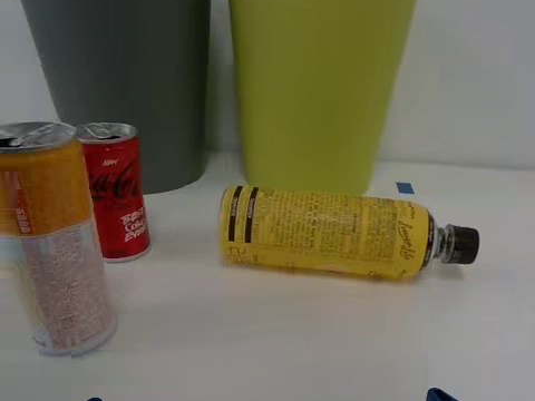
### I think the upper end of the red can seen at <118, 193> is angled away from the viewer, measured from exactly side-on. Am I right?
No

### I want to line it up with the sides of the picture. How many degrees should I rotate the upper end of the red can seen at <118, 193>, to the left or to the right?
Turn it 8 deg to the right

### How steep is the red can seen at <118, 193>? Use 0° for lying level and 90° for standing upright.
88 deg

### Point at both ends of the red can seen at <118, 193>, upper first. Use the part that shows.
<108, 122> and <128, 260>

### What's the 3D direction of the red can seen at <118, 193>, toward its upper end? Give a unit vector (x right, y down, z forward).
[0.03, -0.93, -0.36]

